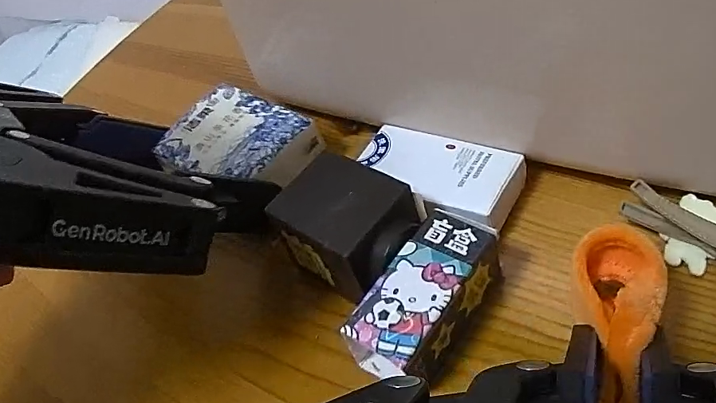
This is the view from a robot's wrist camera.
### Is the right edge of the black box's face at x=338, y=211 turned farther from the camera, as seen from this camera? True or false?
False

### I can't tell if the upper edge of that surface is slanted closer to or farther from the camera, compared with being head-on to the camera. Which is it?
Farther

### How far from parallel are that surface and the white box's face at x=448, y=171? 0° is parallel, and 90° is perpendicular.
1 degree

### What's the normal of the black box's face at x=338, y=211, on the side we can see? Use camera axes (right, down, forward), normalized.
x=-0.30, y=-0.66, z=-0.69

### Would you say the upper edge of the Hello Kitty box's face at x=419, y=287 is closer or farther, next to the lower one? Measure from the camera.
Farther

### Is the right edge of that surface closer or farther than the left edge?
Closer

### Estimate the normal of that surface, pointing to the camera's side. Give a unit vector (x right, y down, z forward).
x=-0.28, y=-0.66, z=-0.70

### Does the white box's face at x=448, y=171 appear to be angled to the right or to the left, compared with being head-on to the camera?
Left

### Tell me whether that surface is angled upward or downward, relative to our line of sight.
Up

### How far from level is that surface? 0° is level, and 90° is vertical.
1 degree

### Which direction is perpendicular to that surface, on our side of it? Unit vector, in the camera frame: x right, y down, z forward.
x=-0.29, y=-0.67, z=-0.68

